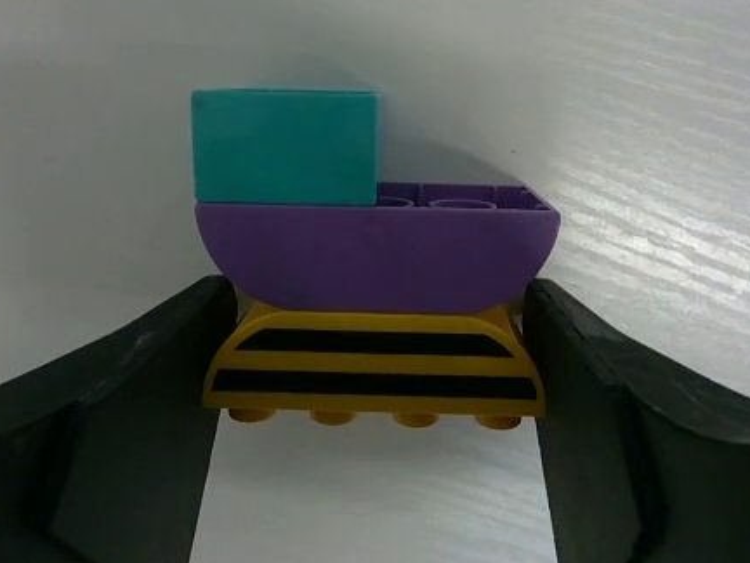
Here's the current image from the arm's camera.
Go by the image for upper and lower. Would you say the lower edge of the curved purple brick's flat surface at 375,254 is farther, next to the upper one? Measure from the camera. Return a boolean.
True
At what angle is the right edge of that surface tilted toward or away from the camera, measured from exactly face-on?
2° toward.
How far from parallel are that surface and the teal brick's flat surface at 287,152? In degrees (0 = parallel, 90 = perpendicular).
2°.
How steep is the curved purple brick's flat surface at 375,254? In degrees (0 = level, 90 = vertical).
3°.
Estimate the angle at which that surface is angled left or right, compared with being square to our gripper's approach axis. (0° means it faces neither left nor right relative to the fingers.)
1° right.
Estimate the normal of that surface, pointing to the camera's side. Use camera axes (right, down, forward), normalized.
[-0.03, 0.30, -0.95]
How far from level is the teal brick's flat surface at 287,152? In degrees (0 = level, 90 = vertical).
3°.
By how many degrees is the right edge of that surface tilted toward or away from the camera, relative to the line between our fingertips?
1° away.
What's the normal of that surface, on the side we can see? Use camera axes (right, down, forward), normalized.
[-0.02, 0.26, -0.96]
